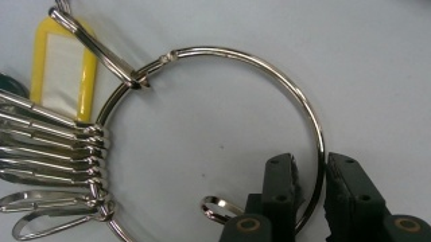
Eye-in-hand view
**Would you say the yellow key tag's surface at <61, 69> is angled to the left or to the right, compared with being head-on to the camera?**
to the left

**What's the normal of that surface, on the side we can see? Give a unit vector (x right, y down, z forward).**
(-0.23, 0.04, -0.97)

